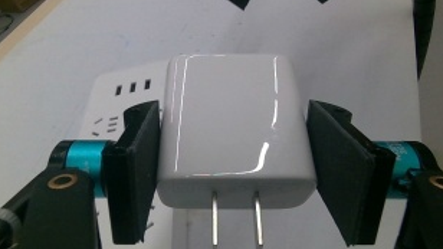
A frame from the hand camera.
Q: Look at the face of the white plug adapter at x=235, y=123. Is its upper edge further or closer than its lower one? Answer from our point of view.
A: further
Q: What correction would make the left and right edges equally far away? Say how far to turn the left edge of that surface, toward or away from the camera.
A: turn it away from the camera by 5°
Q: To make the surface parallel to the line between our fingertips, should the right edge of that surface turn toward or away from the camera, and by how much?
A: 0°
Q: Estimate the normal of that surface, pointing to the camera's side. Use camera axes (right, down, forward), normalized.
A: (0.04, -0.56, -0.82)
